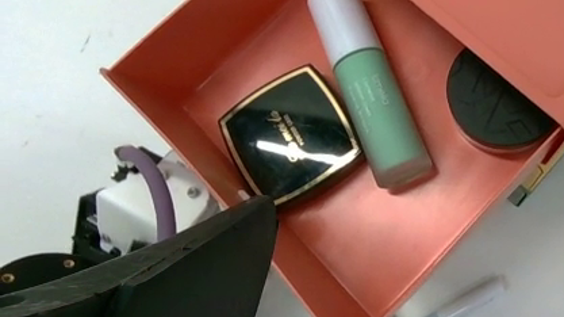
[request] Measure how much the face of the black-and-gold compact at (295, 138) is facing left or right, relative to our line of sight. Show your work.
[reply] Normal (right, down, forward): [-0.34, -0.22, -0.91]
Result: 19 degrees left
